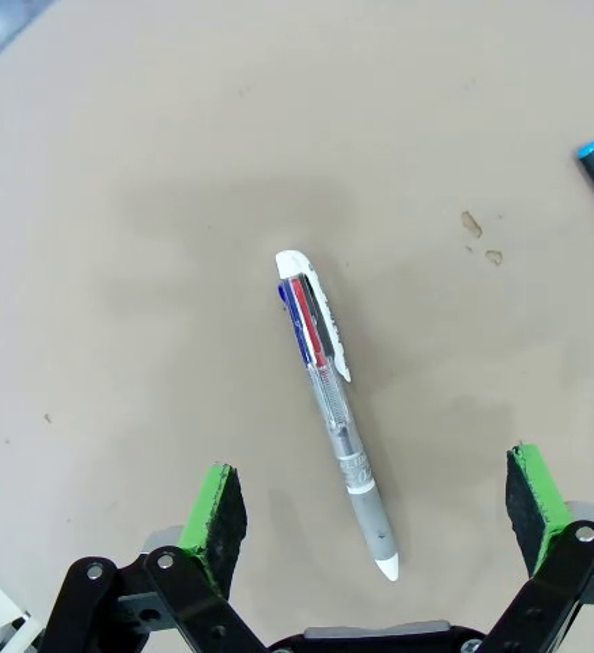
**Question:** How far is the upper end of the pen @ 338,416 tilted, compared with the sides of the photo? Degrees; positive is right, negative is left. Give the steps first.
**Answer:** Ends: upper 289,249; lower 391,581
Result: -17

